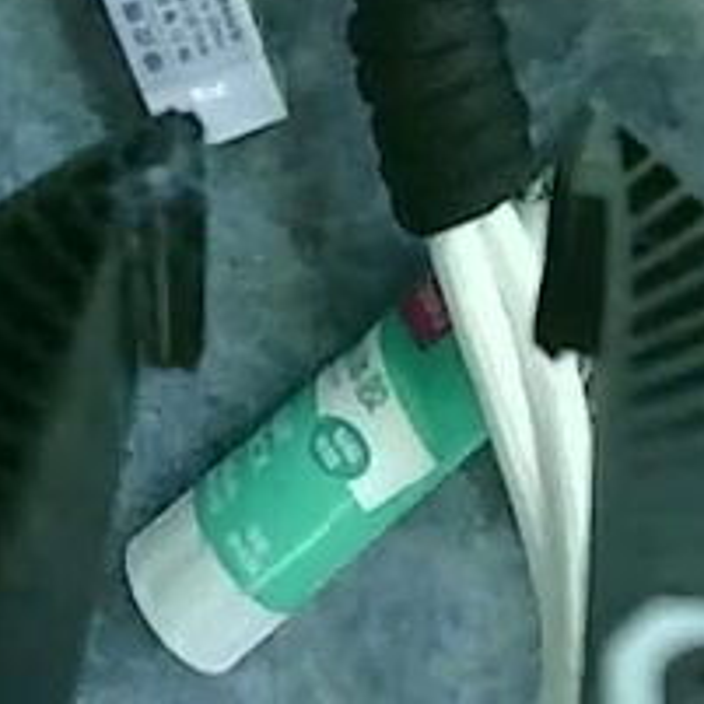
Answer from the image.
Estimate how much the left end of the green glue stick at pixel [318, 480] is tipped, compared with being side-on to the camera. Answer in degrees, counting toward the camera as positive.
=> -18
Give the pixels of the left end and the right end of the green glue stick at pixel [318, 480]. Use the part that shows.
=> [153, 634] and [473, 336]
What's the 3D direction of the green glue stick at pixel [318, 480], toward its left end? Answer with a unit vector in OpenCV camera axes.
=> x=-0.73, y=0.64, z=0.24
